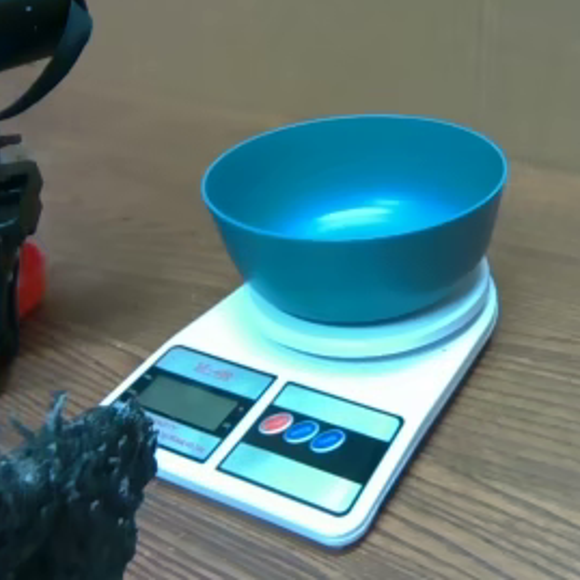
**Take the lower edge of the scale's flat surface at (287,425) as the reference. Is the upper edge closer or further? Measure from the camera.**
further

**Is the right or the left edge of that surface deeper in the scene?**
the left edge

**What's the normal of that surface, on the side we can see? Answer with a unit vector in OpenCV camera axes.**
(-0.18, -0.78, -0.60)

